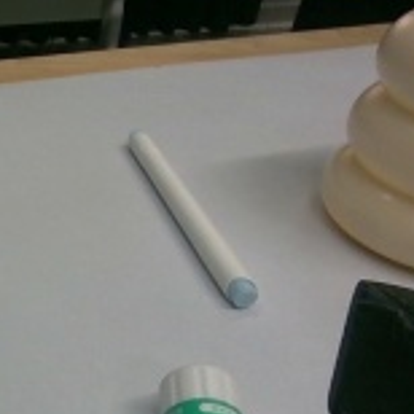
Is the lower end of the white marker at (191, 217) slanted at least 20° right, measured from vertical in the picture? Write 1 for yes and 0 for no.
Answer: 1
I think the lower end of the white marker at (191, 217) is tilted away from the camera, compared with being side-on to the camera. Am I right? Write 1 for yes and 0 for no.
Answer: 0
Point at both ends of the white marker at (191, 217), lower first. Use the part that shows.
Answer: (251, 304) and (133, 132)
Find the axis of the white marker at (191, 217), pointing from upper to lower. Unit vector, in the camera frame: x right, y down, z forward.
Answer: x=0.39, y=0.55, z=-0.74
